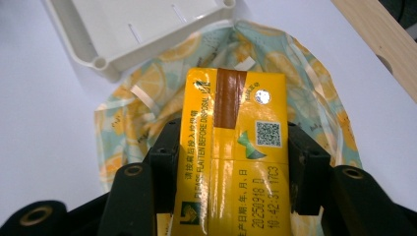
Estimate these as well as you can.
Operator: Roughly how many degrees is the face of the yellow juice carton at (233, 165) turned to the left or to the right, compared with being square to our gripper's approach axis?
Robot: To the right by 3 deg
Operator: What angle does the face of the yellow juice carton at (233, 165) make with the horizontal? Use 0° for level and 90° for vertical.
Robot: 3 deg
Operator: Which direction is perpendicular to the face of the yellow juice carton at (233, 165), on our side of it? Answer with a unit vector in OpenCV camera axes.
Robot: [0.05, -0.29, -0.96]
